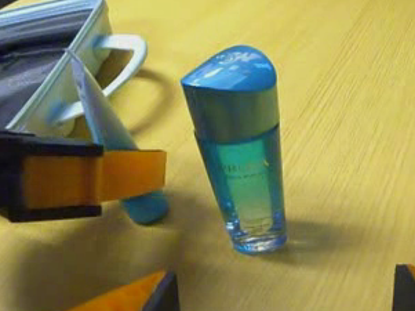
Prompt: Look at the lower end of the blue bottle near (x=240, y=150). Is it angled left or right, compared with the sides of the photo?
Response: right

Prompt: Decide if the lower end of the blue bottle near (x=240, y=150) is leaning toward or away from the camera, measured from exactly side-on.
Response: away from the camera

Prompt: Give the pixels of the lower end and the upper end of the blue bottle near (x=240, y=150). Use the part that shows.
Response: (x=258, y=252) and (x=225, y=47)

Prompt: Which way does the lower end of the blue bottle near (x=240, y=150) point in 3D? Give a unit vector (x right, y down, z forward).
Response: x=0.15, y=0.73, z=0.67

